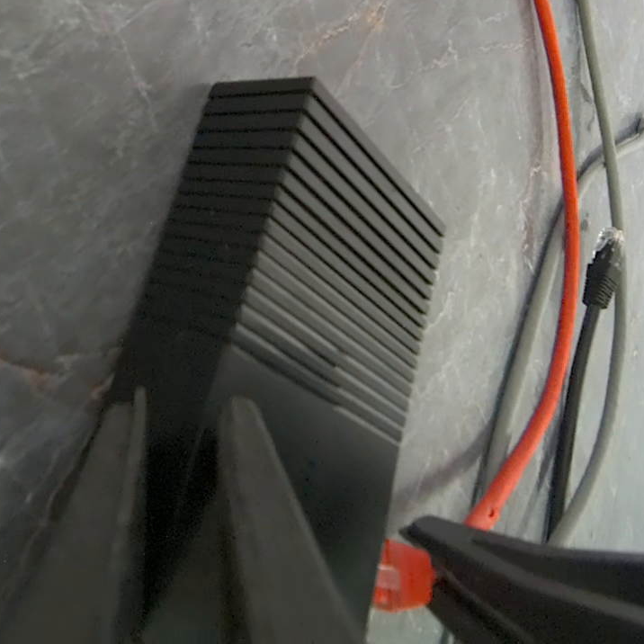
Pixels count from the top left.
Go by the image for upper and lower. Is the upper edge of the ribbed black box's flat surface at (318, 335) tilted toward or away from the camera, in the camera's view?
Toward the camera
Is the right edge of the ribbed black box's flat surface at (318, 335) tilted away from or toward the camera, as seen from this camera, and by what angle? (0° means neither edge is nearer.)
56 deg away from the camera
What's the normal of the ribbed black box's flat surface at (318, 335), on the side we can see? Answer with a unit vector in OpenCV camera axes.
(0.82, 0.12, -0.55)
